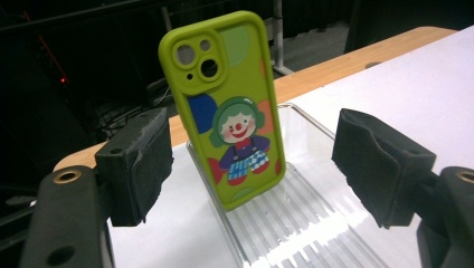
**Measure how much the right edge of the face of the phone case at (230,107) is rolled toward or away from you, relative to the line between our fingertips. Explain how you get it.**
Normal (right, down, forward): [0.44, 0.35, -0.83]
Line between the fingertips: [1.00, 0.00, 0.00]
Result: Away by 26°.

